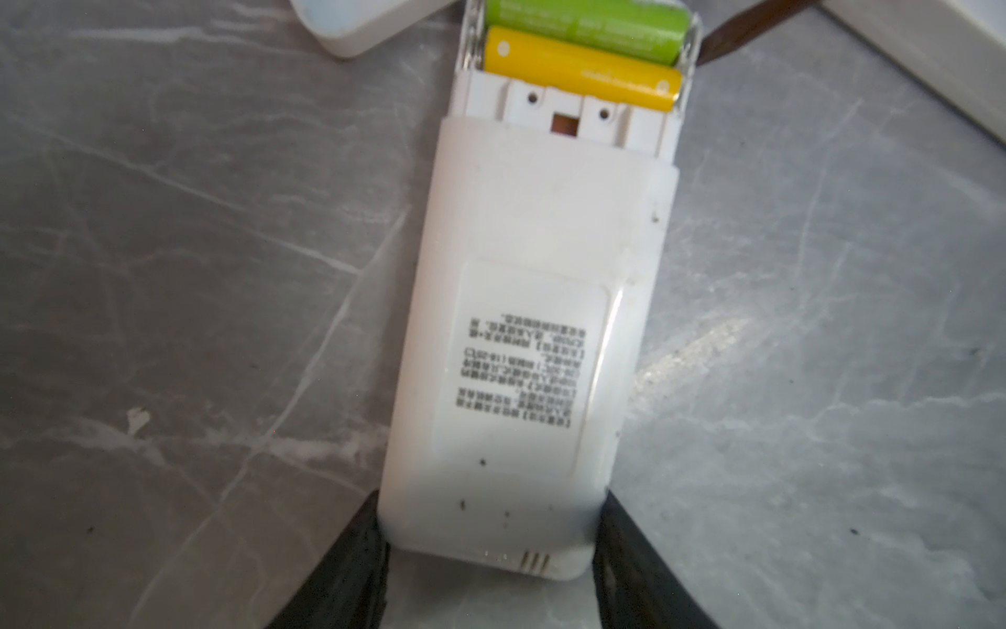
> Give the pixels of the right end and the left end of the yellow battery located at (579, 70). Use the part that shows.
(678, 93) and (485, 48)
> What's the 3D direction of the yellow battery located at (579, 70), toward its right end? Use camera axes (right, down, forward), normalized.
(0.98, 0.21, 0.04)
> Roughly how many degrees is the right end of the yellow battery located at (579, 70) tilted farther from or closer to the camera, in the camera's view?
6° farther from the camera
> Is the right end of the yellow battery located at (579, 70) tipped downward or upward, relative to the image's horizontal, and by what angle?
13° downward
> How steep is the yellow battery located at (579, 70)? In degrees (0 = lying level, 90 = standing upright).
2°
